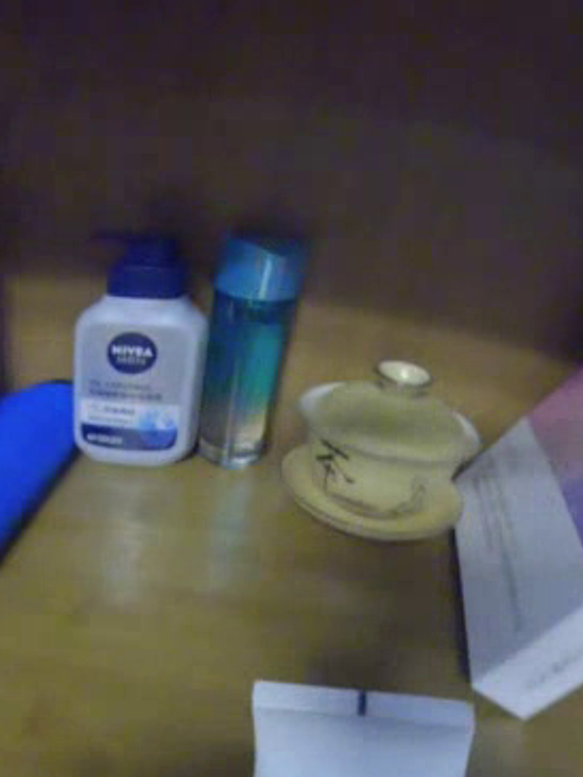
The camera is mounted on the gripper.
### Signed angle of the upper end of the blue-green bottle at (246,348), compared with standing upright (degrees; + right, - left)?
-3

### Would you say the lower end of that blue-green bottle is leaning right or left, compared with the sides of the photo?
left

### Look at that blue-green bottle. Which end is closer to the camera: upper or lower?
upper

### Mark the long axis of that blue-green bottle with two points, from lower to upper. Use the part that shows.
(232,466) and (265,233)

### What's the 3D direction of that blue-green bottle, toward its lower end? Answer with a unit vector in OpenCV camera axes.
[-0.13, 0.89, 0.44]

